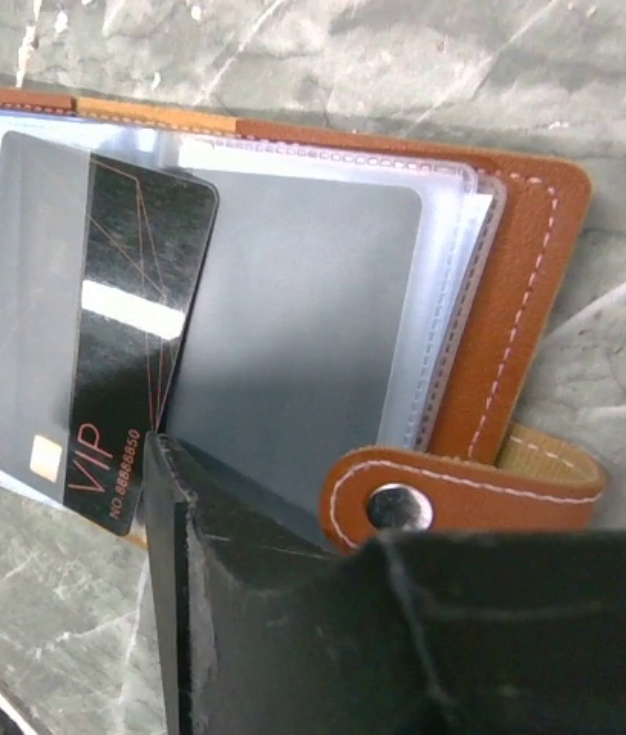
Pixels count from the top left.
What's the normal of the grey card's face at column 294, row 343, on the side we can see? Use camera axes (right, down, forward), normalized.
x=-0.34, y=0.24, z=-0.91
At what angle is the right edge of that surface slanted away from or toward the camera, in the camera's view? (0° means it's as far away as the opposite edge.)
22° toward the camera
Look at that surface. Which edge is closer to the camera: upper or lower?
The upper edge
